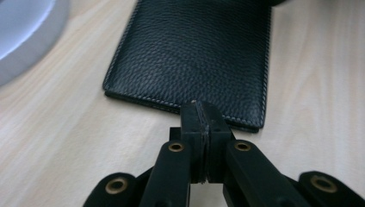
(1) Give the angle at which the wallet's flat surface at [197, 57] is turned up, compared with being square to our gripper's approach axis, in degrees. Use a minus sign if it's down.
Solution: 39
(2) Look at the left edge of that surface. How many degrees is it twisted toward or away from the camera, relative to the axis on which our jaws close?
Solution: toward the camera by 1 degree
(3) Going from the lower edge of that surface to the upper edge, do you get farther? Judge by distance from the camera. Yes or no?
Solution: yes
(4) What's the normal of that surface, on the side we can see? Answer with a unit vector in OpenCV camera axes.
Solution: [0.02, -0.36, -0.93]
